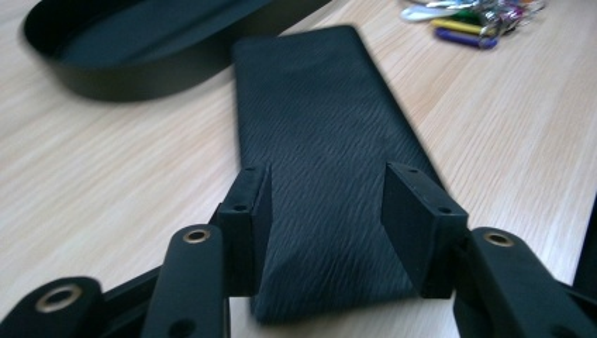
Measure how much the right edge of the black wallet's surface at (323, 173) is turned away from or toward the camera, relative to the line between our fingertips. 1° toward.
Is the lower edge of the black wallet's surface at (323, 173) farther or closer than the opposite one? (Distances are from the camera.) Closer.
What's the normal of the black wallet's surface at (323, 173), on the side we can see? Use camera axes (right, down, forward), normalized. [-0.01, -0.54, -0.84]
